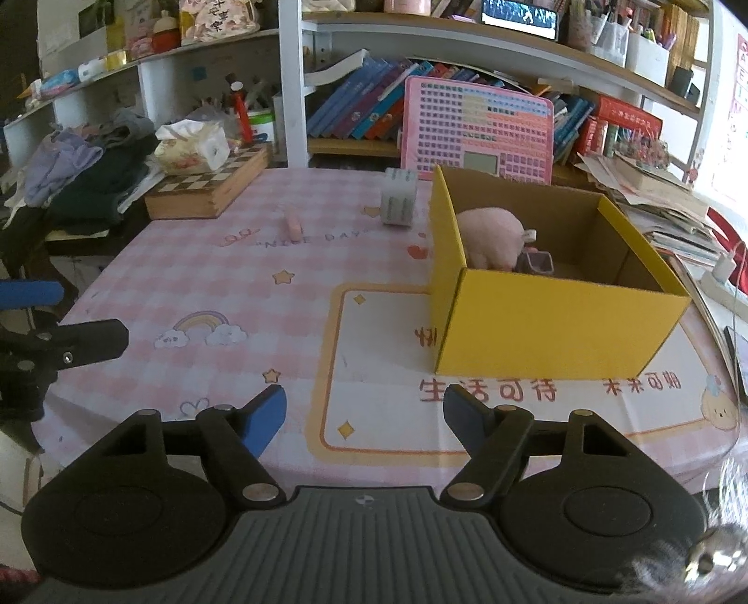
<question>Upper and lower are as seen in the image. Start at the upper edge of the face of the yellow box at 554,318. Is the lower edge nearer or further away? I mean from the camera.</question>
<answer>further away</answer>
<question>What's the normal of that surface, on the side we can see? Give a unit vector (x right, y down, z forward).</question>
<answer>x=-0.07, y=0.67, z=-0.74</answer>
